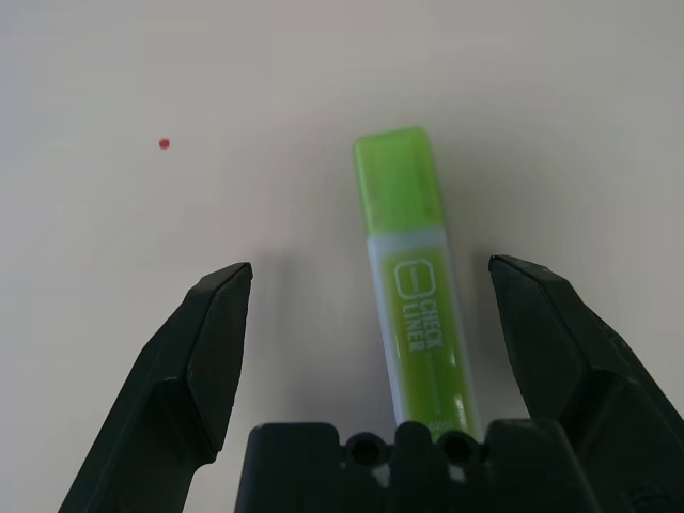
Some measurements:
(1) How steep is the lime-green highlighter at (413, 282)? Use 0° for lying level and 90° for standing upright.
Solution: 2 degrees
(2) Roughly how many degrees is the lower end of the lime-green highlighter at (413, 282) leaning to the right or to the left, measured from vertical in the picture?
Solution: 8 degrees to the right
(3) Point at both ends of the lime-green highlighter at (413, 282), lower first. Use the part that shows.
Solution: (436, 441) and (391, 131)
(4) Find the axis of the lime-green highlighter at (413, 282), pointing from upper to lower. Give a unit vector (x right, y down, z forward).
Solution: (0.13, 0.98, -0.12)
